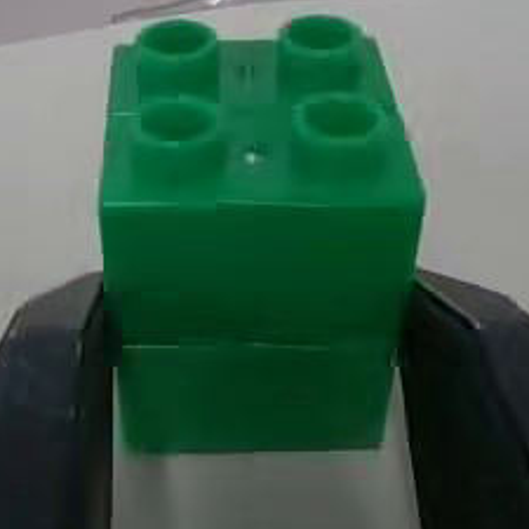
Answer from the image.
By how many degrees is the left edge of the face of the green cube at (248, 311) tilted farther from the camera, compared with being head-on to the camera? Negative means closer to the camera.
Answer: 2
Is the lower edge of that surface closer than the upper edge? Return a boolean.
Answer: false
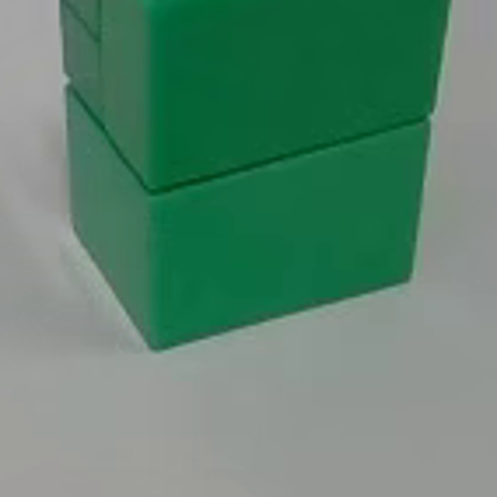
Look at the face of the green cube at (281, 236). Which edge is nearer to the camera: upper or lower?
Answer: upper
